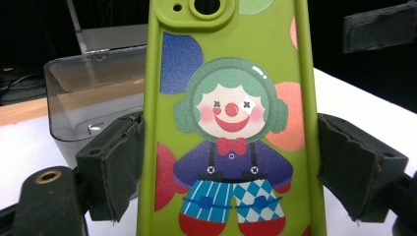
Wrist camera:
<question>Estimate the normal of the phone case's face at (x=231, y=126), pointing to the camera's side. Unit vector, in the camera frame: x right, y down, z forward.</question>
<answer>x=0.02, y=-0.18, z=-0.98</answer>
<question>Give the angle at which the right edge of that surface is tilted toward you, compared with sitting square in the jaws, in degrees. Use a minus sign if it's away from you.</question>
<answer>-1</answer>
